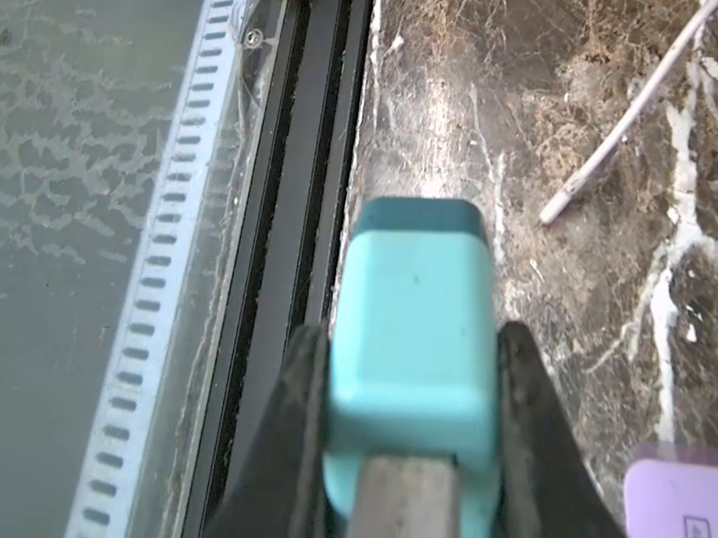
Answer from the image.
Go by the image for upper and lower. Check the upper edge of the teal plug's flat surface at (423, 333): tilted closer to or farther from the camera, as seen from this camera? Farther
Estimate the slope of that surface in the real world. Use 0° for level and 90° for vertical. 33°
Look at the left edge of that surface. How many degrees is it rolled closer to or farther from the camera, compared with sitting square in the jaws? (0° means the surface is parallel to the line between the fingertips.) 0°
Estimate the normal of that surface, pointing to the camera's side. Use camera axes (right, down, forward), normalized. x=-0.07, y=-0.51, z=-0.86
